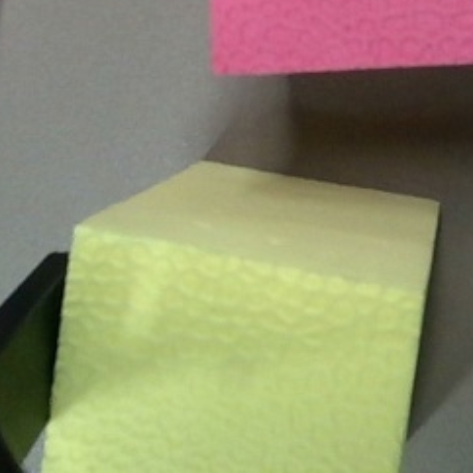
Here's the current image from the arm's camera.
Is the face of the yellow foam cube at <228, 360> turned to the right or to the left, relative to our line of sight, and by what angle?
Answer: left by 17 degrees
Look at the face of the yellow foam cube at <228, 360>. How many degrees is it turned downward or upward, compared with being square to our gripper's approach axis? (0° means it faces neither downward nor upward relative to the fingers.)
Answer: up by 5 degrees
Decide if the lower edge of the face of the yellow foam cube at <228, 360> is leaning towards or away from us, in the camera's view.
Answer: away
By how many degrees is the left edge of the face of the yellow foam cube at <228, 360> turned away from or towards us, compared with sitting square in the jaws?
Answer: away by 6 degrees
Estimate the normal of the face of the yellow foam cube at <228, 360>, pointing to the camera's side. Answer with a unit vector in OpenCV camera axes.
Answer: (-0.27, 0.27, -0.92)
